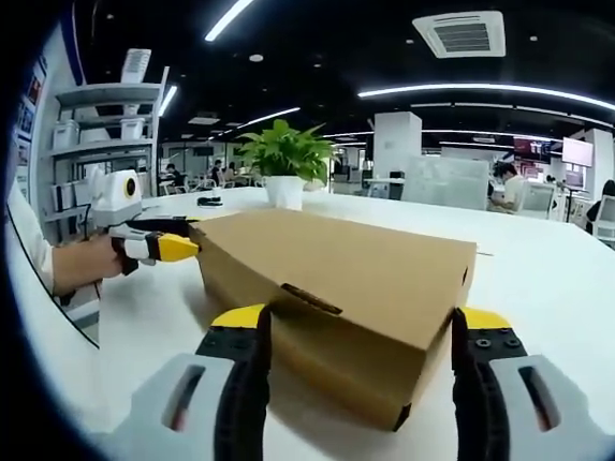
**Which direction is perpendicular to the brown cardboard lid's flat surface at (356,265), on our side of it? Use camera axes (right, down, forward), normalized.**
[-0.03, -0.96, -0.29]

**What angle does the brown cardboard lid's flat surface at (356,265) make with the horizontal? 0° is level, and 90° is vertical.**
1 deg

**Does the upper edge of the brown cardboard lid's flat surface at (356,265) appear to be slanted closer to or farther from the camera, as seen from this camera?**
farther

